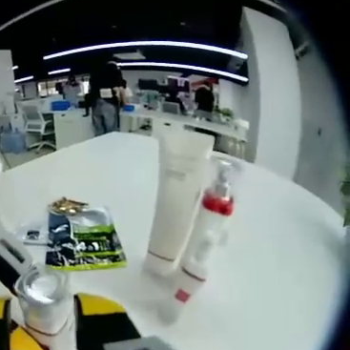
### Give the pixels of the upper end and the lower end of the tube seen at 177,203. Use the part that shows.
187,130 and 156,273

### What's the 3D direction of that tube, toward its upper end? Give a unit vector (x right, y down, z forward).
x=0.17, y=-0.95, z=-0.28

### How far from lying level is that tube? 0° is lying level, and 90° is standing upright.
87°

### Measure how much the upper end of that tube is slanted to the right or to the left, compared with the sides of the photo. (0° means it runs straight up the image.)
To the right by 12°

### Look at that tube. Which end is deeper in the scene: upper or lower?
The lower end

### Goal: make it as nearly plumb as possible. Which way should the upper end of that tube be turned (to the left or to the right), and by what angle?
0°

